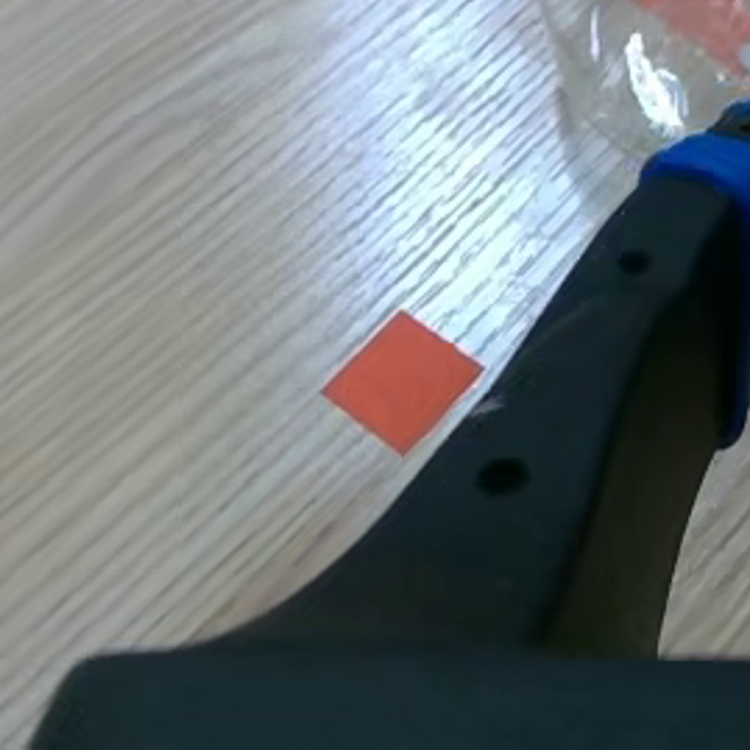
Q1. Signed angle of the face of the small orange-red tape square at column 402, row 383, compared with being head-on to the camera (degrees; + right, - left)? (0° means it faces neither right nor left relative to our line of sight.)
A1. -12

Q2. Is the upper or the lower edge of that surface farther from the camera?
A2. upper

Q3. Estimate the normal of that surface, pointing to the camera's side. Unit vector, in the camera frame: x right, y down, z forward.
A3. [-0.22, -0.36, -0.91]

